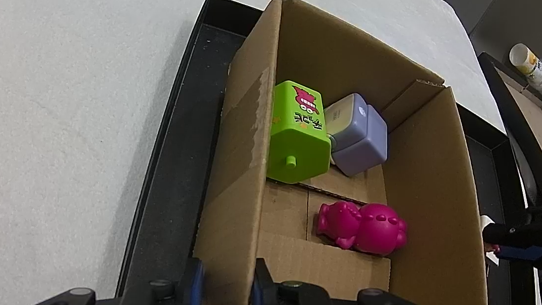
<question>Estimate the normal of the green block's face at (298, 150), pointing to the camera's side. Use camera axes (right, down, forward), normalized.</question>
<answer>[0.00, 0.72, -0.69]</answer>
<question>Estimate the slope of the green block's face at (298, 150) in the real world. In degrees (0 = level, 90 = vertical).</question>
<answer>81 deg</answer>
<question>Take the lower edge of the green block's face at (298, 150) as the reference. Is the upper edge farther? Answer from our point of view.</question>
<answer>nope</answer>
